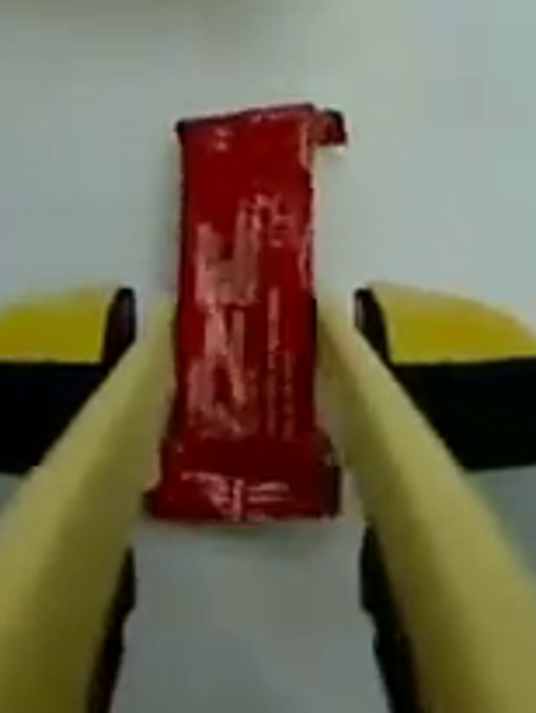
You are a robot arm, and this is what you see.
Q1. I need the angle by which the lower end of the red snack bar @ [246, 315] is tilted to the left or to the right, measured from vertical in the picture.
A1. left by 1 degree

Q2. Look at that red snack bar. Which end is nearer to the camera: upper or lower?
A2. lower

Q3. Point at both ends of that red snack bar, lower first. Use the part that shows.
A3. [243, 523] and [249, 104]

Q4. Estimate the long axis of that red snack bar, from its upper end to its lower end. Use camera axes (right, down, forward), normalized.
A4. x=0.00, y=1.00, z=-0.08

